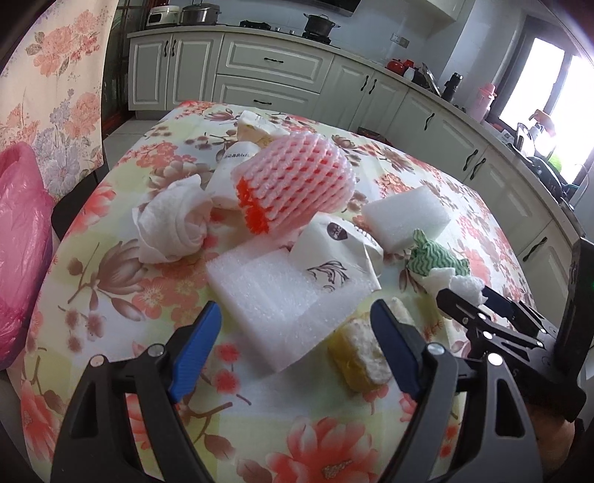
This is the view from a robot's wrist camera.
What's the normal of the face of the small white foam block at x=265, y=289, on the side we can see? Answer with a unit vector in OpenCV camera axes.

x=0.16, y=-0.70, z=-0.69

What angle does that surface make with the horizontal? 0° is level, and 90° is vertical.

9°

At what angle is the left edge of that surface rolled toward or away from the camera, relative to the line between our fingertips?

toward the camera by 8°

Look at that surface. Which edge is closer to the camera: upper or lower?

the lower edge

